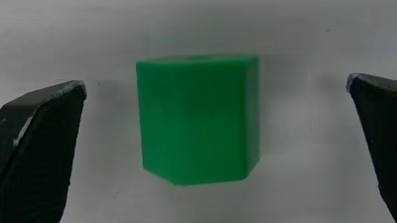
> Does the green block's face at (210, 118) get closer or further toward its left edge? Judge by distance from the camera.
Closer
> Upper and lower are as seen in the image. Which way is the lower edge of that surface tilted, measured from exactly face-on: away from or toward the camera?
Away from the camera
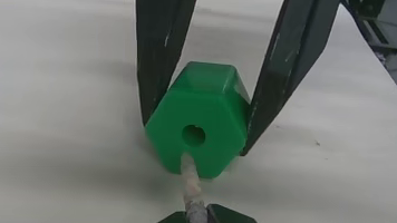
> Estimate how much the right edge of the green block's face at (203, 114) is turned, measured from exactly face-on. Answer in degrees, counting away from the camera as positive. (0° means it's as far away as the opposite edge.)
-10
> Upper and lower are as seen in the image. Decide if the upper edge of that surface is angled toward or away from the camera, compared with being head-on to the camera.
Toward the camera
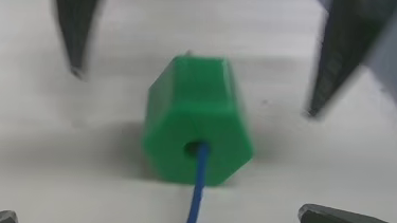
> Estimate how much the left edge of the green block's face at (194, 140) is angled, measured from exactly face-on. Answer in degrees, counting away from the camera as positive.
0
